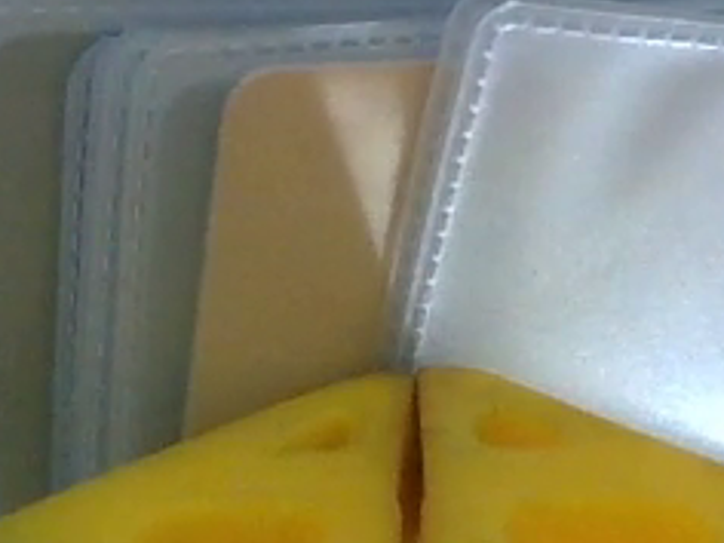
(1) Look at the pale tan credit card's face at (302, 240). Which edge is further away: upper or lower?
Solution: lower
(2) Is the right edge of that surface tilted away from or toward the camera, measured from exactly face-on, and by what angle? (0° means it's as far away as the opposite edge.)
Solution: away by 28 degrees
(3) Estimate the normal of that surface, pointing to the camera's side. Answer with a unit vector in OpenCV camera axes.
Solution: x=0.46, y=0.46, z=-0.76
